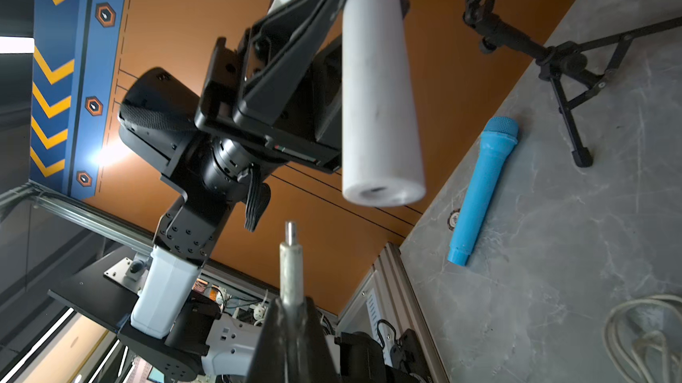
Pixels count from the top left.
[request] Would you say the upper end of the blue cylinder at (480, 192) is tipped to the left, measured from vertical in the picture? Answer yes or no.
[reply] No
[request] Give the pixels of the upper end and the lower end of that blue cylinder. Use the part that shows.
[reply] (506, 117) and (454, 263)
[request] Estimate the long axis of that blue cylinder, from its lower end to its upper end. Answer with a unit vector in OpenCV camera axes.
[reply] x=0.35, y=-0.93, z=-0.05
